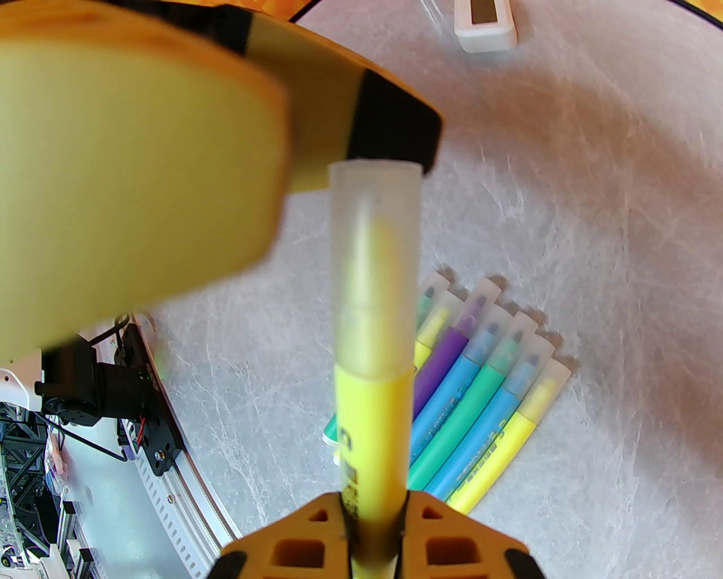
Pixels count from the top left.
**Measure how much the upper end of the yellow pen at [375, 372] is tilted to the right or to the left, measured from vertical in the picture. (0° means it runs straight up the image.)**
1 degree to the left

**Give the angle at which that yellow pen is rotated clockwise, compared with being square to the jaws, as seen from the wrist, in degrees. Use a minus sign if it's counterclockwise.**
-1

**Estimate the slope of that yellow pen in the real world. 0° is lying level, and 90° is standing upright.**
29 degrees

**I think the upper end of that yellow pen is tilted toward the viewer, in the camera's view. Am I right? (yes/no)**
yes

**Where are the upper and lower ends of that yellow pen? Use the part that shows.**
[372, 160] and [376, 578]

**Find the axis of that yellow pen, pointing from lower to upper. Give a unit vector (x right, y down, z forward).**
(-0.02, -0.97, -0.25)

